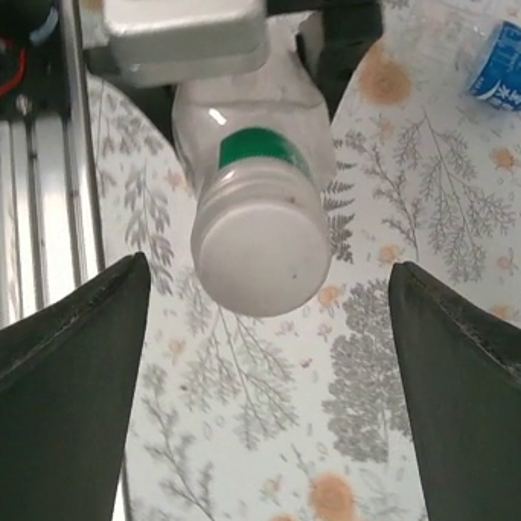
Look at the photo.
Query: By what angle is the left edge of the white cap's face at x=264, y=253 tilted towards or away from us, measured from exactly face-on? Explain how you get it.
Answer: Normal (right, down, forward): [0.04, 0.49, -0.87]
Result: towards by 3 deg
